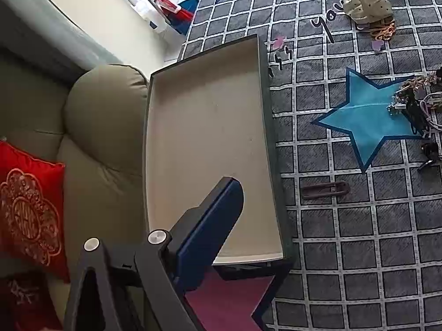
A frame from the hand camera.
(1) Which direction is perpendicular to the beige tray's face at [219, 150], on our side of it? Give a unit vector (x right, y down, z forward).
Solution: x=-0.53, y=-0.17, z=-0.83
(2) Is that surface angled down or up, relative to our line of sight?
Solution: Up
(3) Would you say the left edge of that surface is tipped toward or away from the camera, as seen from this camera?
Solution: Away
